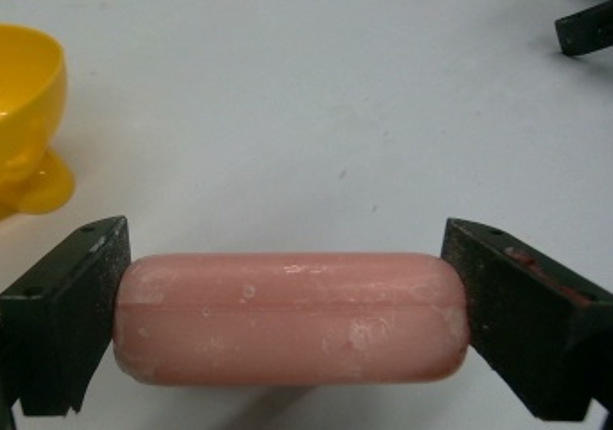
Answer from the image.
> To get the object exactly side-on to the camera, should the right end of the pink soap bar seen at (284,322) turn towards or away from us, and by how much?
turn it towards us by 6 degrees
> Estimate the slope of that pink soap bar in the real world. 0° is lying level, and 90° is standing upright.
0 degrees
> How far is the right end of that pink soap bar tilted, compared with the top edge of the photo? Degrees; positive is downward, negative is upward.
-1
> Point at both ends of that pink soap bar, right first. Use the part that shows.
(467,318) and (114,324)
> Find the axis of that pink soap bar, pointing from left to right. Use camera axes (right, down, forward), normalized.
[0.99, -0.02, 0.15]
